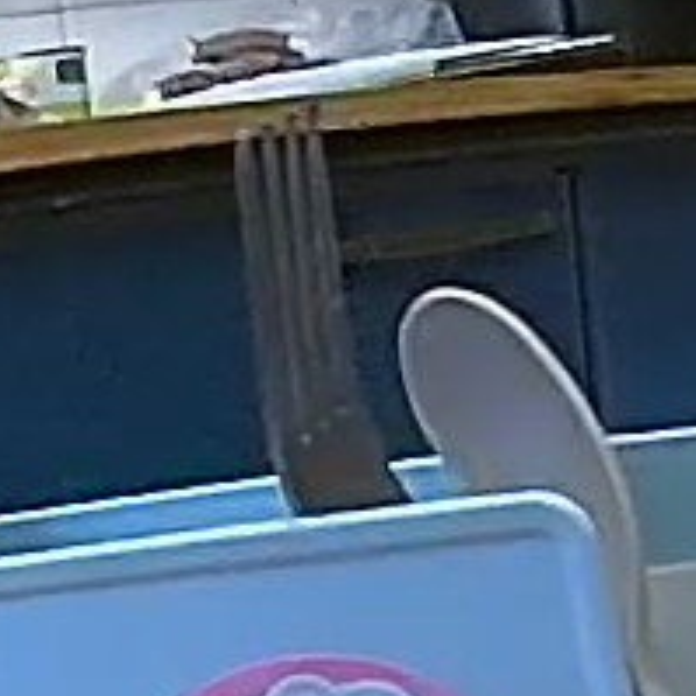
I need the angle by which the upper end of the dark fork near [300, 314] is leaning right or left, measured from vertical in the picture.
left by 8 degrees
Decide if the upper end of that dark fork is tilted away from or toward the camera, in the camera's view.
toward
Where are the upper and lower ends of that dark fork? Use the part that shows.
[271, 112] and [331, 517]
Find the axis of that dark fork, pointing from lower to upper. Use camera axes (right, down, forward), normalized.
(-0.15, -0.98, -0.16)
